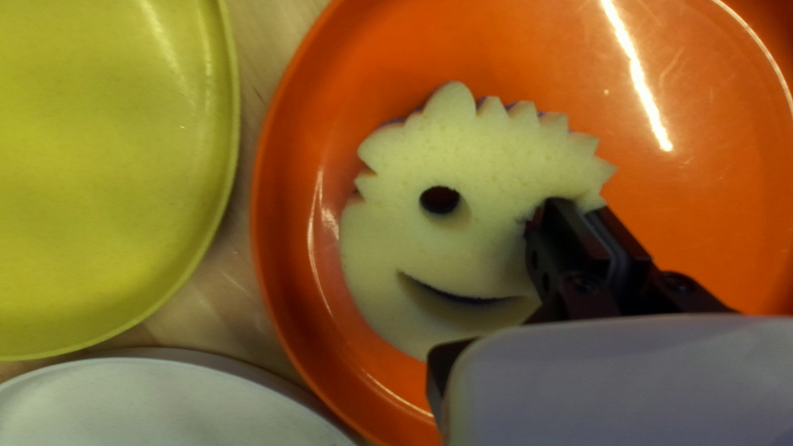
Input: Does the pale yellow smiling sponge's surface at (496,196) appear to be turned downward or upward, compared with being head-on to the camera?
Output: Down
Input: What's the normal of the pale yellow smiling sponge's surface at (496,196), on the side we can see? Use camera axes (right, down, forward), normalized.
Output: x=-0.12, y=0.39, z=-0.91
